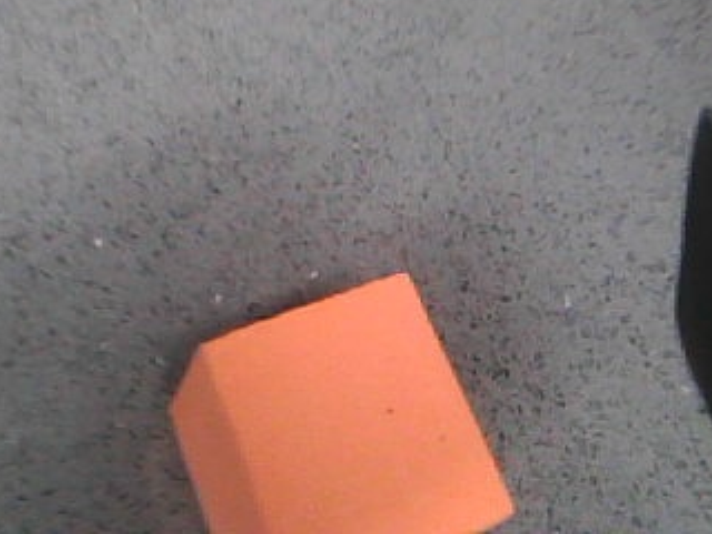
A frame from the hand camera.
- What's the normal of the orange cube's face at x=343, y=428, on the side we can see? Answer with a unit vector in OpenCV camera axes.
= x=0.26, y=-0.42, z=-0.87
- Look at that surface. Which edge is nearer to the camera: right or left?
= the left edge
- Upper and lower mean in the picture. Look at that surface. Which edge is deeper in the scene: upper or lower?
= the upper edge
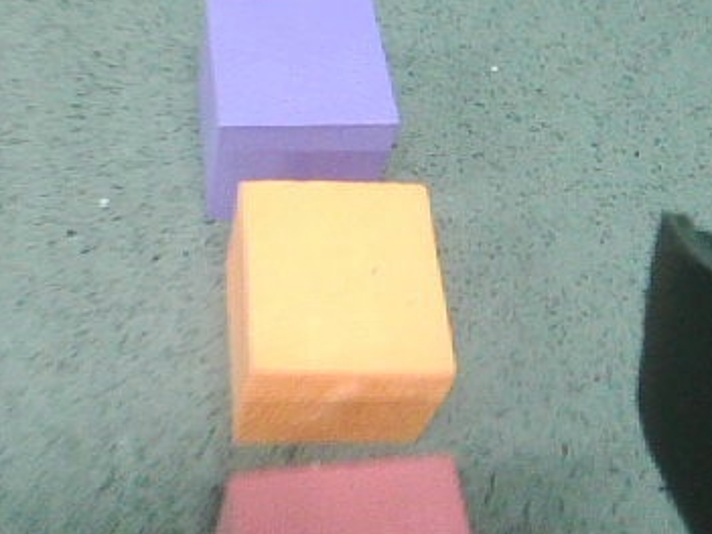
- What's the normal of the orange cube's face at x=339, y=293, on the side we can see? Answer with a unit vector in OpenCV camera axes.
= x=0.17, y=-0.46, z=-0.87
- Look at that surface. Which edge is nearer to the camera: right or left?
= the left edge
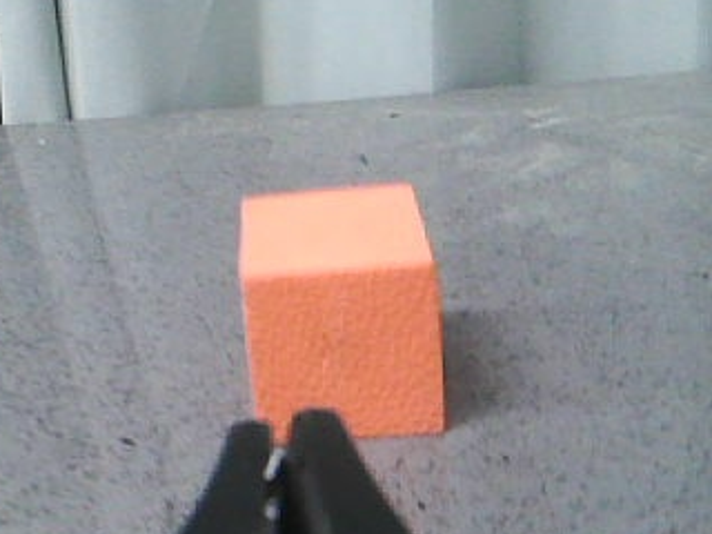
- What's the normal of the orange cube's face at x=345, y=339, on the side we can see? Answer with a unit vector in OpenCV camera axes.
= x=0.06, y=0.46, z=-0.89
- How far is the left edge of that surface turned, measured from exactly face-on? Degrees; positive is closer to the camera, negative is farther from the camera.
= 3
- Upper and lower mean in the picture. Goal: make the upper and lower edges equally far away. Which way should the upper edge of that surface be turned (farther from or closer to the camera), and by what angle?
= turn it 31 degrees farther from the camera
